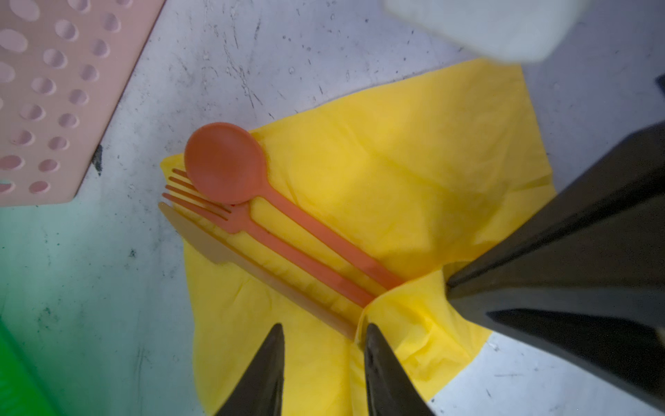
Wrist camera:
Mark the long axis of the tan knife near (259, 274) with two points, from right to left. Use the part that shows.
(356, 332) and (153, 210)

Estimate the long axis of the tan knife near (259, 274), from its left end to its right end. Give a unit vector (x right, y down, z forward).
[0.89, 0.43, -0.15]

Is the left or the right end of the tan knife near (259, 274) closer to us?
The right end.

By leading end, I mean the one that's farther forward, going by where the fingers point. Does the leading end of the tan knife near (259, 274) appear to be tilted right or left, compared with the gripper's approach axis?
Left.

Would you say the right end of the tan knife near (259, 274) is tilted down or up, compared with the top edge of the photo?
Down.

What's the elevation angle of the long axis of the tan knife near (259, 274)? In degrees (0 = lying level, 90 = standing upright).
0 deg.

